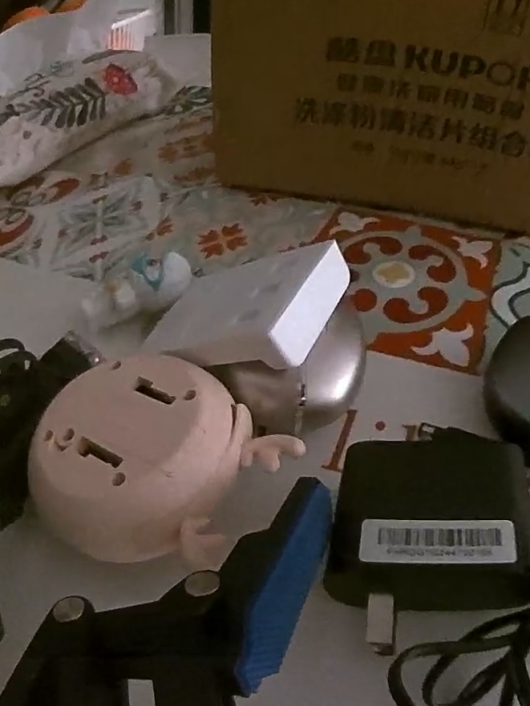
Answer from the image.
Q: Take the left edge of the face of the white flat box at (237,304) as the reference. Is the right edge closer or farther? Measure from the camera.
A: closer
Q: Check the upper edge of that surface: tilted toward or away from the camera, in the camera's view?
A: away
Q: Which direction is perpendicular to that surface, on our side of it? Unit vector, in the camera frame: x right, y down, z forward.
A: [-0.55, -0.68, -0.48]
